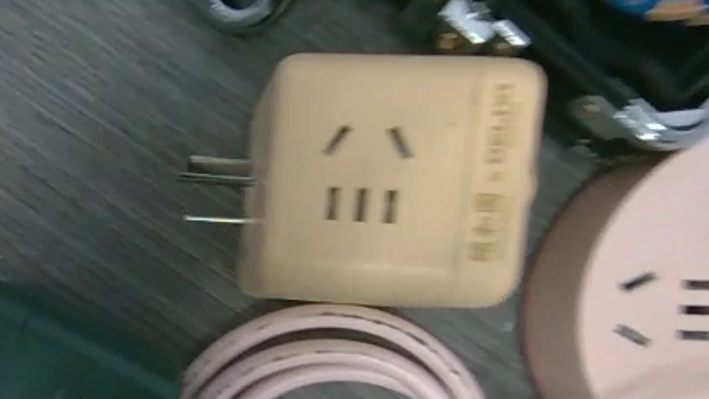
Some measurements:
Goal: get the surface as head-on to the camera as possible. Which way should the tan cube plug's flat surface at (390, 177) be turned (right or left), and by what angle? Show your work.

Normal (right, down, forward): (0.23, -0.14, -0.96)
Result: turn it left by 16 deg

